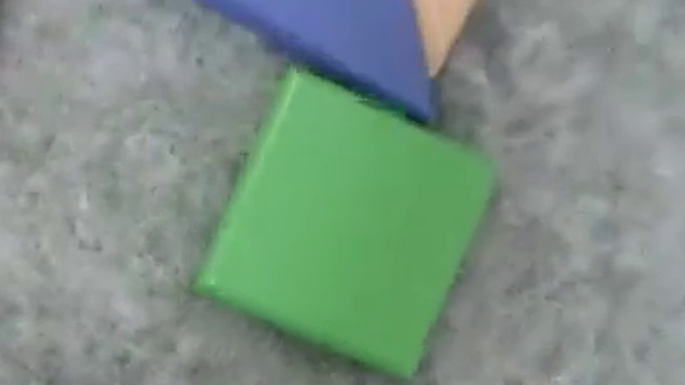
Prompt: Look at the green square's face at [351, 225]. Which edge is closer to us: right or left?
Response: left

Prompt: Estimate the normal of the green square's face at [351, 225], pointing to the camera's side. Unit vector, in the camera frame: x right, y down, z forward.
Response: (0.39, -0.03, -0.92)

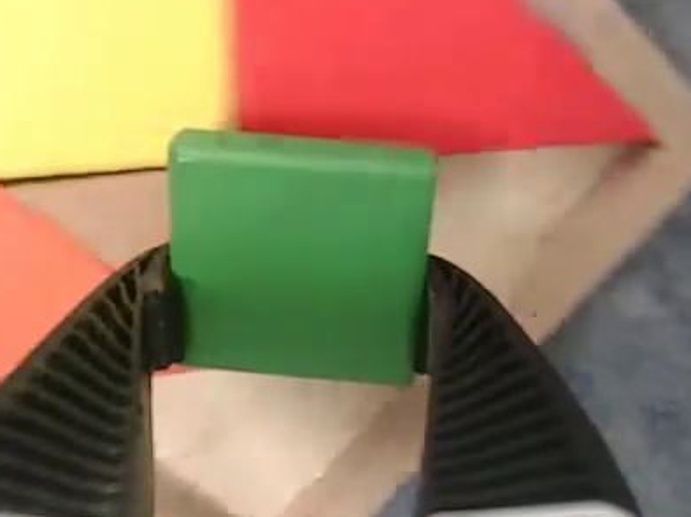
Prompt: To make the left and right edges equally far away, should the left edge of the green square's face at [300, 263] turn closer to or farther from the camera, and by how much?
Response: turn it 4° closer to the camera

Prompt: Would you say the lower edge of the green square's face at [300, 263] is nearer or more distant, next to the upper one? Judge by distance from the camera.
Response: more distant

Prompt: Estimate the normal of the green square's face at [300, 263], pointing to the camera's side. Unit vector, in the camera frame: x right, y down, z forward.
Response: (-0.01, 0.46, -0.89)

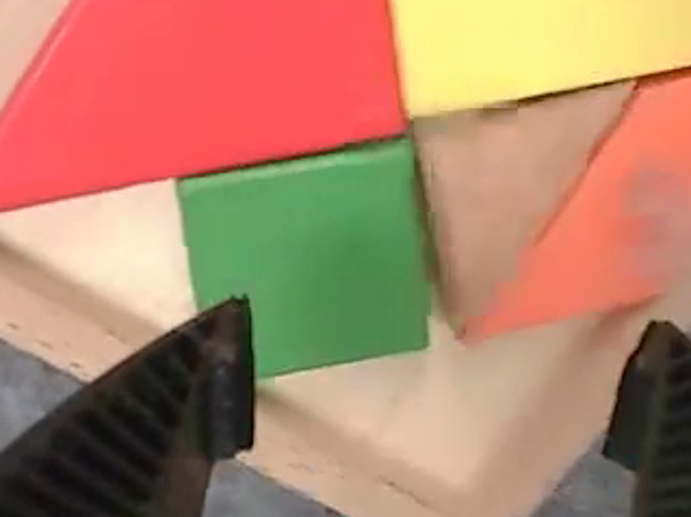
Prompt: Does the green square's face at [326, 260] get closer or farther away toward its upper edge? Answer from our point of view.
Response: closer

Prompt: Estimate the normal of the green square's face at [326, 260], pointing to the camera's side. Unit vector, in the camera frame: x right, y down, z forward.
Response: (0.17, 0.38, -0.91)

